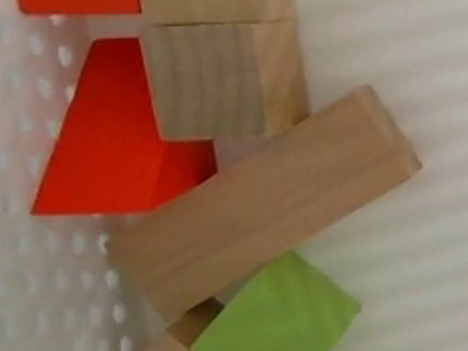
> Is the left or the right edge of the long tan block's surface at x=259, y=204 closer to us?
the right edge
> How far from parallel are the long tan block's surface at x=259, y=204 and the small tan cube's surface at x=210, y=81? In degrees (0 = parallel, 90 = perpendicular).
4°
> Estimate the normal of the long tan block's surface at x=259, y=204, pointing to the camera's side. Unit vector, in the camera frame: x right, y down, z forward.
[-0.42, 0.21, -0.88]
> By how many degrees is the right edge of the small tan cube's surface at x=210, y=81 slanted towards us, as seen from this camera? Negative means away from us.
27
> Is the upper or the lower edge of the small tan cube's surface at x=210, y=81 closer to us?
the upper edge
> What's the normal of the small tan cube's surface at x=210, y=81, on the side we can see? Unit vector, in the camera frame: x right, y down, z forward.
[-0.43, 0.28, -0.86]
